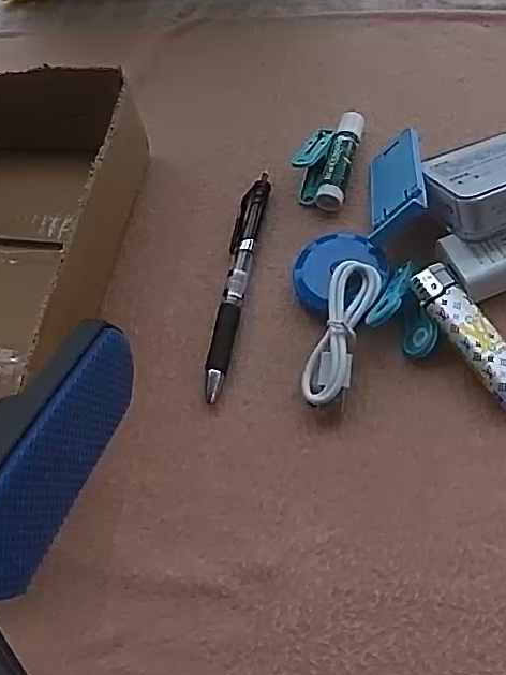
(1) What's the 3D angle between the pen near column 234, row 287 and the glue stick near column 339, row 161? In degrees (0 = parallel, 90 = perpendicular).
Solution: 6°
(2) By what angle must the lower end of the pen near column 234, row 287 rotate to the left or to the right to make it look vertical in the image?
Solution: turn it right by 13°
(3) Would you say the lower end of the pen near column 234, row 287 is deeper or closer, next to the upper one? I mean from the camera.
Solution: closer
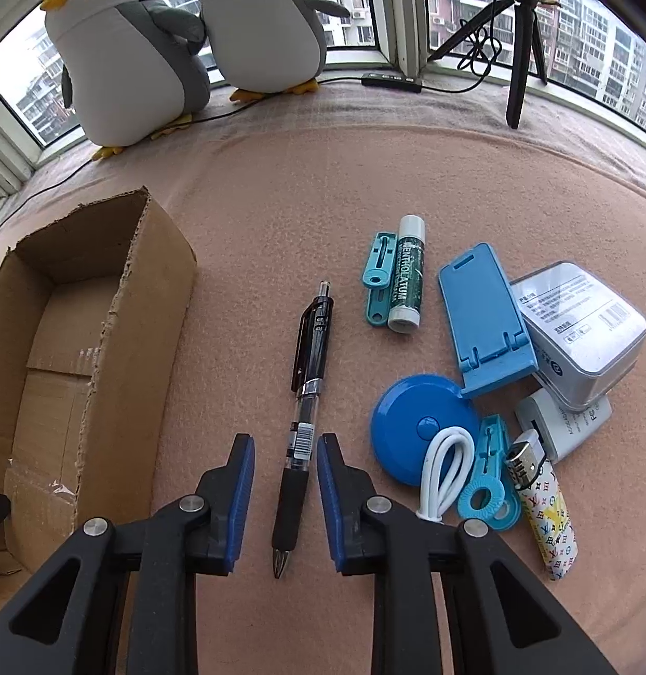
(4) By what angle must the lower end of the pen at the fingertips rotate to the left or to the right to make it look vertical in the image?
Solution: turn it right by 8°
